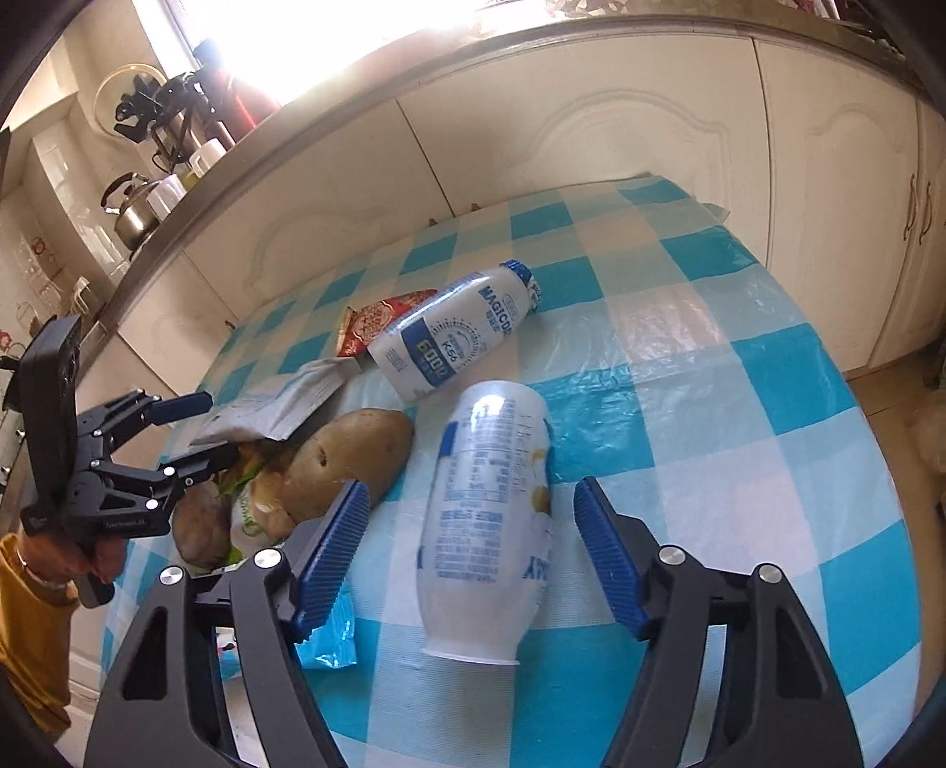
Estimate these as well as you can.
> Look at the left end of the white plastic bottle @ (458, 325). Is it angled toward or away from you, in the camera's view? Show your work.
Ends: left (385, 377); right (533, 276)
Axis, right to left (right, down, forward): (-0.79, 0.58, -0.17)
Result: toward
